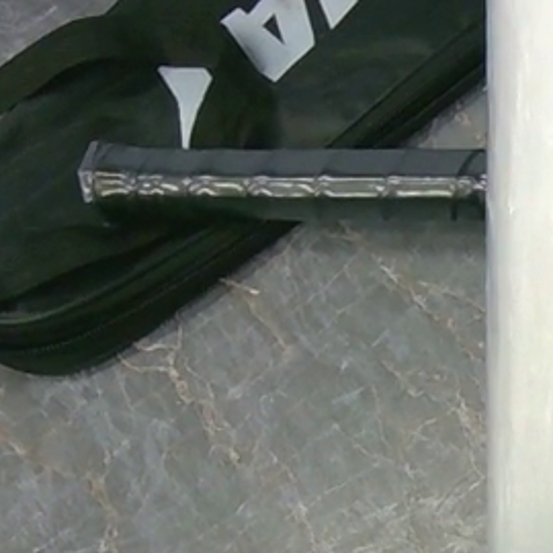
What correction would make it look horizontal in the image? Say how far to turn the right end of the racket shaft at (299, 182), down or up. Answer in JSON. {"turn": "none", "degrees": 0}
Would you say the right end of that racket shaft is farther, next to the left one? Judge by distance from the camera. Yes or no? No
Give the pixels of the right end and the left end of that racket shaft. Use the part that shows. (486, 183) and (80, 182)
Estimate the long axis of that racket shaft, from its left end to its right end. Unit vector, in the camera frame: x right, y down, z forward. x=0.88, y=-0.04, z=-0.48
